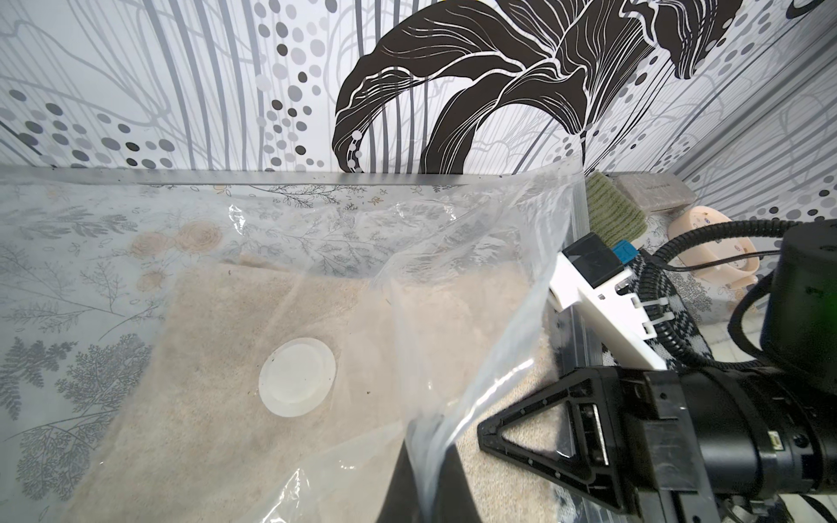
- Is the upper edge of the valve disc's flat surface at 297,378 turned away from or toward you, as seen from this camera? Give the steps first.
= Normal (right, down, forward): x=0.24, y=-0.50, z=-0.83
Result: away
